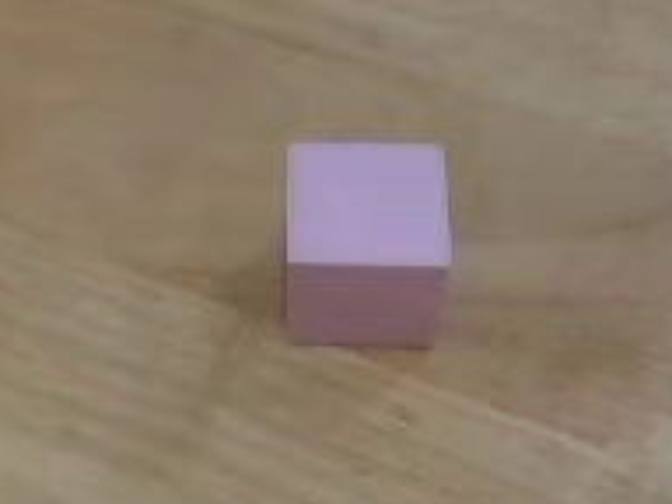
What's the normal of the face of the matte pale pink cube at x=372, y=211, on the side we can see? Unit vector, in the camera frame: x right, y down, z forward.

(0.05, -0.58, -0.81)

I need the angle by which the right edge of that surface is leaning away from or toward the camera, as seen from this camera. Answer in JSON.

{"direction": "away", "degrees": 5}

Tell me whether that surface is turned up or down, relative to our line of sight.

Up.

